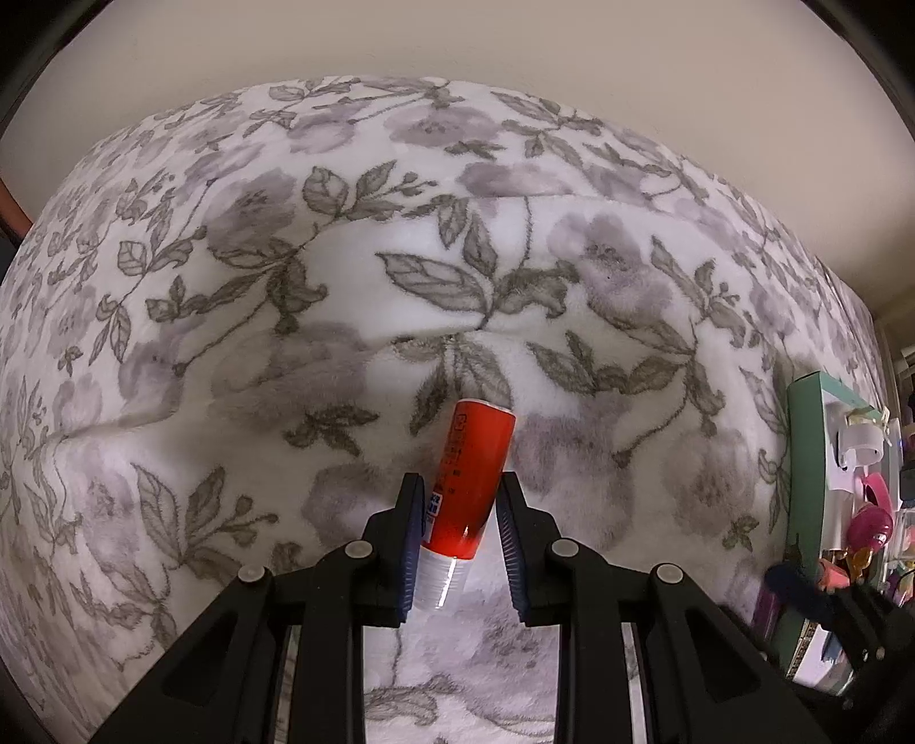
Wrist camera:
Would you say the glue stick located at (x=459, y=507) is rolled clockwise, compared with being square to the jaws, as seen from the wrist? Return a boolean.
True
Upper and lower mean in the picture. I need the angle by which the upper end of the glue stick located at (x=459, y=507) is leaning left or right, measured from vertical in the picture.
Right by 14°.
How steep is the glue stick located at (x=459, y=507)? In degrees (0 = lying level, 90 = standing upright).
12°.
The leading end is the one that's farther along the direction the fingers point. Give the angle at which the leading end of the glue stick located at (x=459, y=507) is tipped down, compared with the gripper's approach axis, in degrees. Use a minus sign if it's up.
-71
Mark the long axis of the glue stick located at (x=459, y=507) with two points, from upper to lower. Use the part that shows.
(x=485, y=401) and (x=432, y=611)
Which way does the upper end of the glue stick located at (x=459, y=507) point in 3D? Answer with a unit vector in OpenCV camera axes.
[0.23, -0.97, 0.12]
